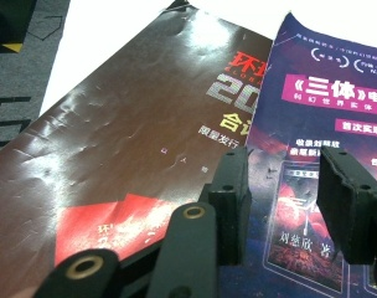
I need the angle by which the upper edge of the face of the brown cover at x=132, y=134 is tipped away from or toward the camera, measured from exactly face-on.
Away from the camera by 33°.

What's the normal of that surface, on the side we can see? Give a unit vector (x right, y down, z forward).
x=-0.06, y=-0.49, z=-0.87

